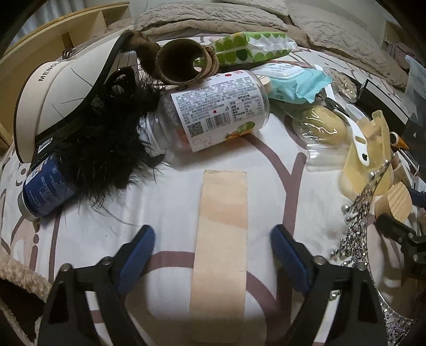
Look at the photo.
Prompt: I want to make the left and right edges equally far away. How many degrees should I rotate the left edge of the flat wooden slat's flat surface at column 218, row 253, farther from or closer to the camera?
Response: Turn it 1 degree closer to the camera.

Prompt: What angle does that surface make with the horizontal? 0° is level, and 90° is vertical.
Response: 1 degree.

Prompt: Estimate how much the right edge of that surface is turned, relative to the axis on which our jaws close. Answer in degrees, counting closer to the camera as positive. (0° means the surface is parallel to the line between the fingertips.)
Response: 4

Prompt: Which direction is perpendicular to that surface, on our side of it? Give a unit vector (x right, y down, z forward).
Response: (-0.05, -0.56, -0.83)

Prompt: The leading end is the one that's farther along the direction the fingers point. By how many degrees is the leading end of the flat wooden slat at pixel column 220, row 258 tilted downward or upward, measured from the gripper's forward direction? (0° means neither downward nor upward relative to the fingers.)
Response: 44 degrees up.

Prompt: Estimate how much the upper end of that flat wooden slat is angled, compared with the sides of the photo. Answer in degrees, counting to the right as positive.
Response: 3

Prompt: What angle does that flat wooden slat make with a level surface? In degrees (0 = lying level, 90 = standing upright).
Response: 1 degree.

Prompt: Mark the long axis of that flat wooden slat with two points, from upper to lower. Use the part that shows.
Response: column 223, row 170 and column 214, row 343

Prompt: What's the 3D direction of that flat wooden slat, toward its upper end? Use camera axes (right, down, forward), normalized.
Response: (0.06, -0.83, 0.56)

